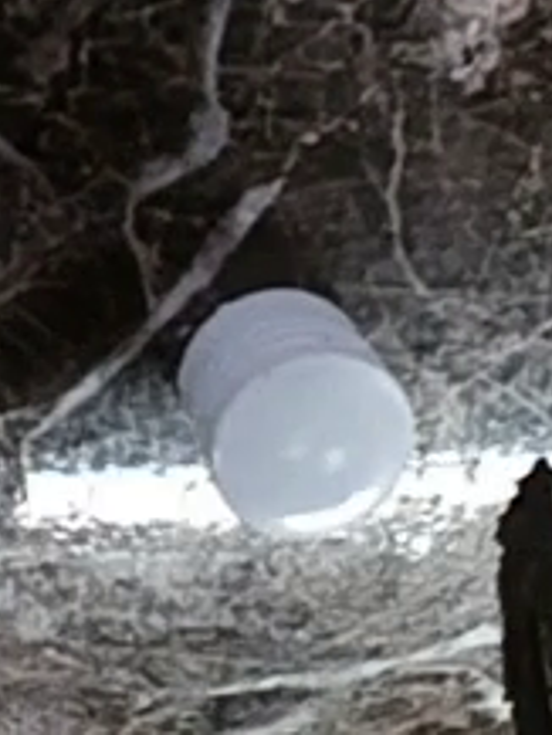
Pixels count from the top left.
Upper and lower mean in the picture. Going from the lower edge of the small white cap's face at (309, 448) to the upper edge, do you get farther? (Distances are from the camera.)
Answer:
no
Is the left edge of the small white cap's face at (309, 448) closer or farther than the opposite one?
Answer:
closer
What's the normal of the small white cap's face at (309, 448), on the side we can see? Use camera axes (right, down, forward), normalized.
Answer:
x=0.24, y=0.32, z=-0.92
